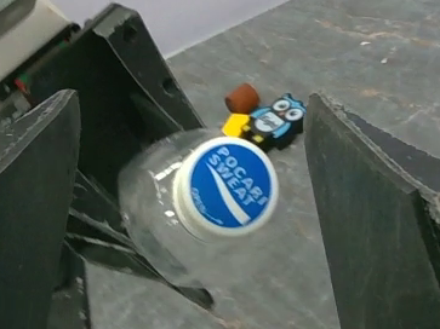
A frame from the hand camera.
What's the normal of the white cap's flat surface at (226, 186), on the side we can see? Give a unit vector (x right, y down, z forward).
(0.12, -0.15, -0.98)
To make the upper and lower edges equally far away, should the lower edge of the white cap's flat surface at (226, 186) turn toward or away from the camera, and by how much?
Turn it 6 degrees away from the camera
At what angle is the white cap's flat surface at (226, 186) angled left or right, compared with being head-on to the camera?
8 degrees right
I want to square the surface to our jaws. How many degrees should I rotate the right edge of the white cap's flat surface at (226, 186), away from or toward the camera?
Turn it 5 degrees toward the camera
